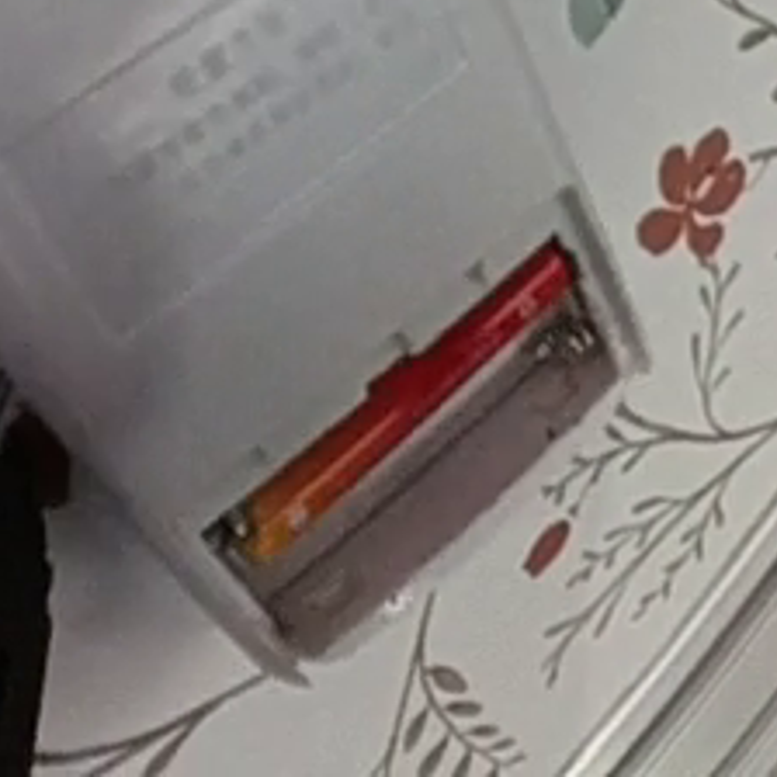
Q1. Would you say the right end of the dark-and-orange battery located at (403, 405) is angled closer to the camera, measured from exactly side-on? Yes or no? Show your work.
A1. Ends: right (569, 258); left (231, 547)
Axis, left to right (right, down, forward): x=0.74, y=-0.64, z=0.23
Result: no

